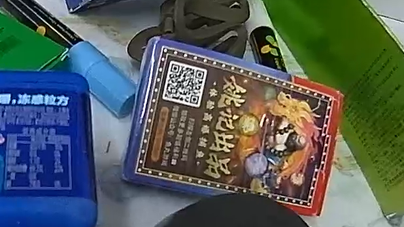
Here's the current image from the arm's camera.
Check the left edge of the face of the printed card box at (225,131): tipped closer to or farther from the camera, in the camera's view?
Closer
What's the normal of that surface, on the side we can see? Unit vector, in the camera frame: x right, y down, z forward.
(0.26, -0.06, -0.96)
